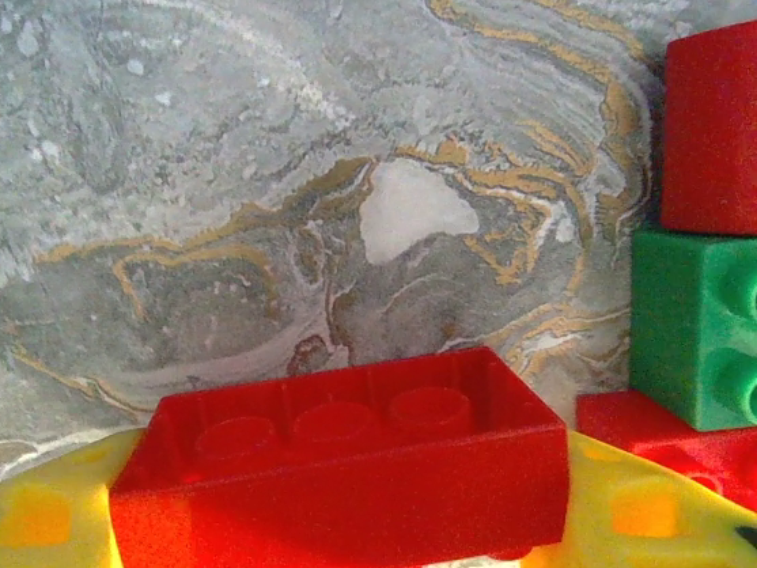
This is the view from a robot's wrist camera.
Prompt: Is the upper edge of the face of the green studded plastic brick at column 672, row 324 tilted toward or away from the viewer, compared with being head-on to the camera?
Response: Toward

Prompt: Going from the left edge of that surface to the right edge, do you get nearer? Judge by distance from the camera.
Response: Yes

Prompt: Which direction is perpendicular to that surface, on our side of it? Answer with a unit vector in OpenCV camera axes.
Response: [-0.99, 0.09, -0.14]

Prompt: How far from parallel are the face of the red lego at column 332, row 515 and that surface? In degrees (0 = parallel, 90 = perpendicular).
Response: 90 degrees

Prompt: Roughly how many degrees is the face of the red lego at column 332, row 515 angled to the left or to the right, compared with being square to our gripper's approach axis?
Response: 4 degrees right

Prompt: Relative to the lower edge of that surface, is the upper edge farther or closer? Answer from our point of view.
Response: Closer

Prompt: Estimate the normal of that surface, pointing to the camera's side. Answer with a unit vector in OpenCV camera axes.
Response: [0.15, 0.18, -0.97]

